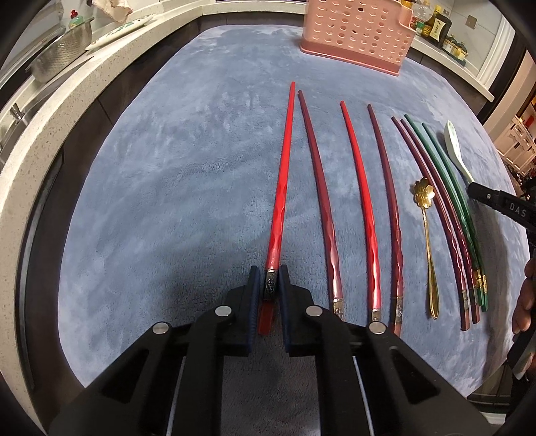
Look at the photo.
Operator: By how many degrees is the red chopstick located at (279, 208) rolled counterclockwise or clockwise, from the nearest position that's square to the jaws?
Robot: 9 degrees CW
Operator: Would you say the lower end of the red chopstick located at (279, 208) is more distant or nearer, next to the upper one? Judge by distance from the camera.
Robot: nearer
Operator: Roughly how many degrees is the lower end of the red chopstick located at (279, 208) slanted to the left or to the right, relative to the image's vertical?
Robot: 7 degrees left
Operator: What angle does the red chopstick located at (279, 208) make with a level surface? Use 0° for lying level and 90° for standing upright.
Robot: 1 degree
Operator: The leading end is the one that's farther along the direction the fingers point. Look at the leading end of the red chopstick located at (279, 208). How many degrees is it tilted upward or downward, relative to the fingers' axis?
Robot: 51 degrees up
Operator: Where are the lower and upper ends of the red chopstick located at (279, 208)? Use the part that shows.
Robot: (263, 334) and (293, 81)
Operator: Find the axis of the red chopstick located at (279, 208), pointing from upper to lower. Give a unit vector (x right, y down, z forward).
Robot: (-0.13, 0.91, -0.39)
